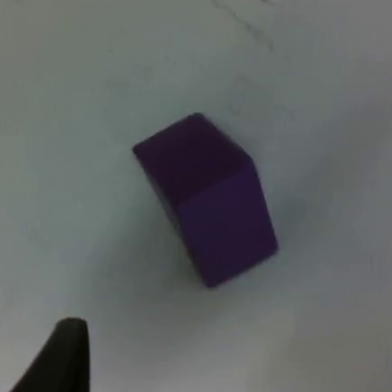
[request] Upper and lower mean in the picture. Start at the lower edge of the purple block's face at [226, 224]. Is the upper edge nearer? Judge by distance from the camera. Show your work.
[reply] Normal (right, down, forward): x=0.49, y=0.46, z=-0.74
Result: yep
